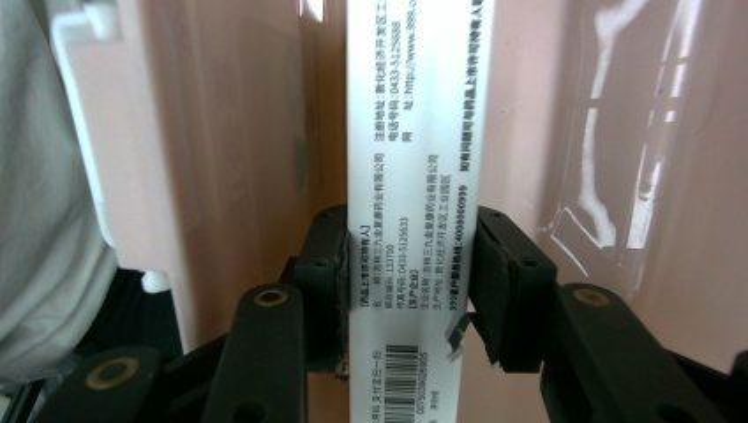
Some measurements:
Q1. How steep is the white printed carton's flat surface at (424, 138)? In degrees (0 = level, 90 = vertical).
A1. 9°

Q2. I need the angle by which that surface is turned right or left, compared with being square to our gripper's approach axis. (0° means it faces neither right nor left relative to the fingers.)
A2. 0°

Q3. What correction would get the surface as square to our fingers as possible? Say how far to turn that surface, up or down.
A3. turn it 2° down

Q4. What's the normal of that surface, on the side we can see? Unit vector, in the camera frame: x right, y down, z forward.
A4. x=0.01, y=0.26, z=-0.97

